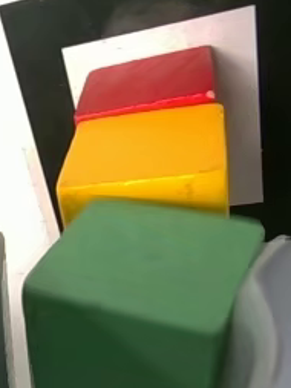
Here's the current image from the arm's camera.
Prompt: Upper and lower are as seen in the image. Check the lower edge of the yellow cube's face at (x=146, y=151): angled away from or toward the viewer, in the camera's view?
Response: toward

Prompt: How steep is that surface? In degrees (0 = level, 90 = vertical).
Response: 88 degrees

